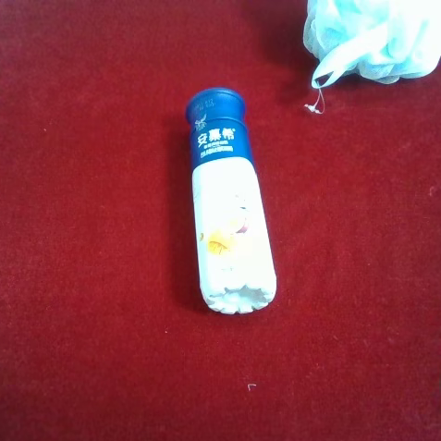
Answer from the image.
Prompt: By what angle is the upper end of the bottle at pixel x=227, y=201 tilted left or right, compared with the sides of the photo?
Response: Left by 9 deg

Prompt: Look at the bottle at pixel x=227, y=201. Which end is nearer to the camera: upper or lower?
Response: The lower end

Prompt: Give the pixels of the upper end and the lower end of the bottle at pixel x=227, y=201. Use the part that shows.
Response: x=210, y=88 and x=244, y=313

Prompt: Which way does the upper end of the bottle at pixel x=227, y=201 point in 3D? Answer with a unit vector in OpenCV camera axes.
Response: [-0.12, -0.84, 0.53]

